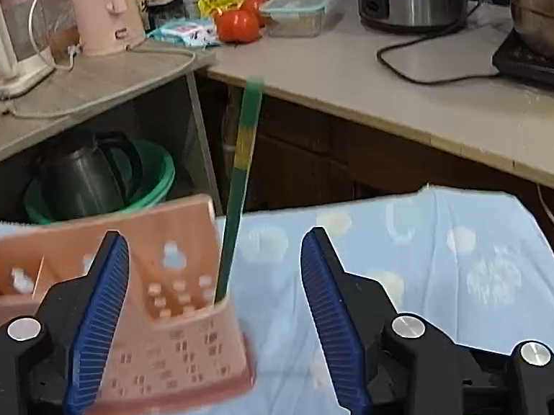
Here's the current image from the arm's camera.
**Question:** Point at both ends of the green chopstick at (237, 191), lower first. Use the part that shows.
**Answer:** (219, 302) and (254, 79)

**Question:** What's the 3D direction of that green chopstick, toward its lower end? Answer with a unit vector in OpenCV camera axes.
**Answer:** (-0.17, 0.72, 0.67)

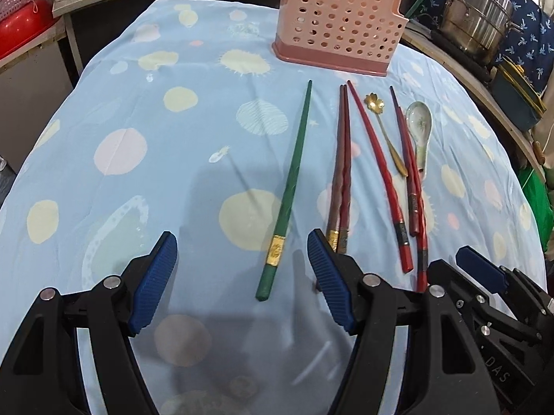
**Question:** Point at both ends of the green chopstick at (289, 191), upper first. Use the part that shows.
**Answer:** (310, 80) and (261, 301)

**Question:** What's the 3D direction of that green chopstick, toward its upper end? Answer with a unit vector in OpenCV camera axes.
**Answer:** (0.21, -0.82, 0.54)

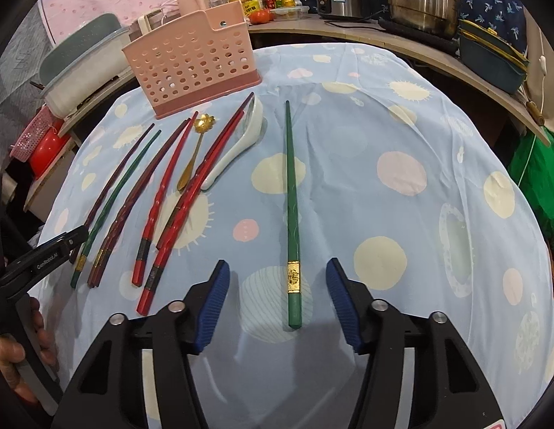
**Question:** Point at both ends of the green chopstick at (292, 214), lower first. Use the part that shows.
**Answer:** (294, 329) and (287, 100)

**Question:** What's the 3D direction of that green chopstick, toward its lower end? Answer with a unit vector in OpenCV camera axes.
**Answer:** (-0.01, 0.83, -0.56)

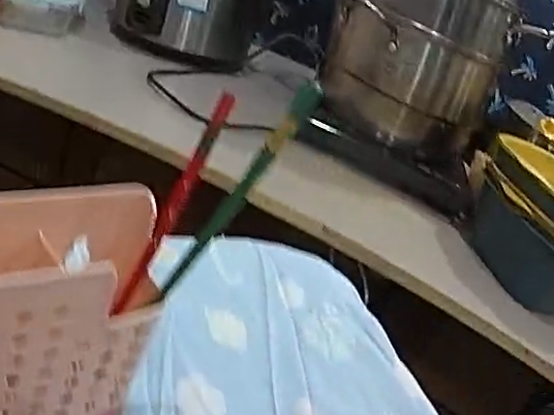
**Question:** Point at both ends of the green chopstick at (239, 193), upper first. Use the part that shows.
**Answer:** (318, 83) and (155, 301)

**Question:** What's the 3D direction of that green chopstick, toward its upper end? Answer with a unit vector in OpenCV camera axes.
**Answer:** (0.61, -0.74, -0.28)

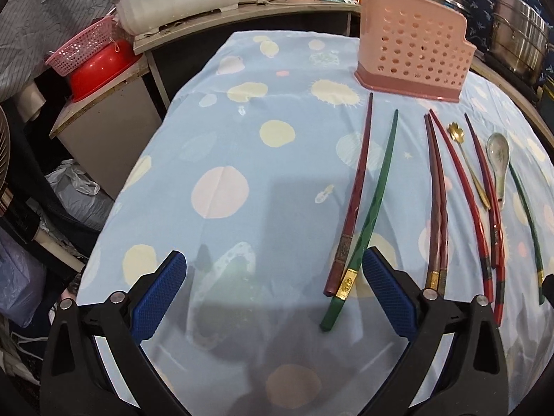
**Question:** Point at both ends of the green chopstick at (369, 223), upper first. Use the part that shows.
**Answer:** (396, 109) and (323, 330)

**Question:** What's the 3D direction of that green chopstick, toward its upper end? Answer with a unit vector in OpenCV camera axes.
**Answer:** (0.49, -0.75, 0.44)

